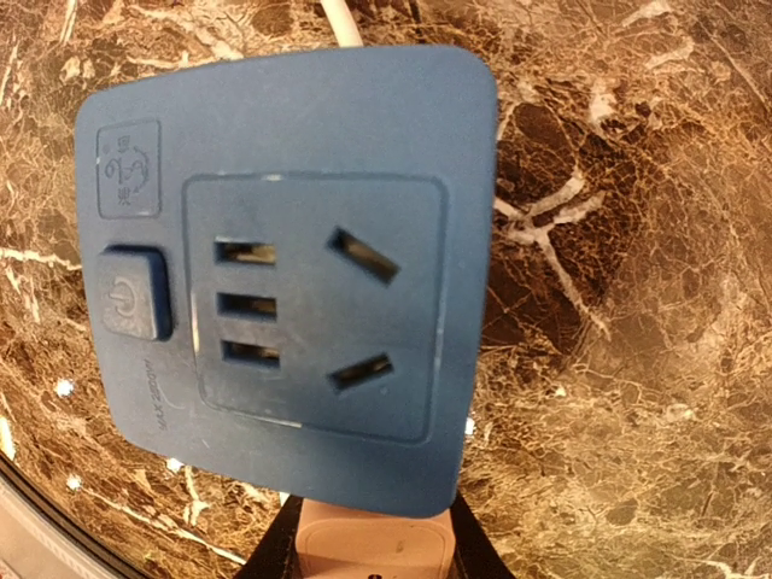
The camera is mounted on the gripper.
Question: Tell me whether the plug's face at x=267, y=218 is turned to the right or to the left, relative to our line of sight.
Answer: to the left

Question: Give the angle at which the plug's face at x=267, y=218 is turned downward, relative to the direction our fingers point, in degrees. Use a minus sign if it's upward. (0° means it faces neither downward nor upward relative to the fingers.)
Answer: -11

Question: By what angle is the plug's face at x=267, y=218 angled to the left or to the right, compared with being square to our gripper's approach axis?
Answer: 12° to the left

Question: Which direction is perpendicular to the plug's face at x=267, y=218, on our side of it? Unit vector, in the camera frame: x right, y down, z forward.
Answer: [-0.18, 0.24, -0.95]

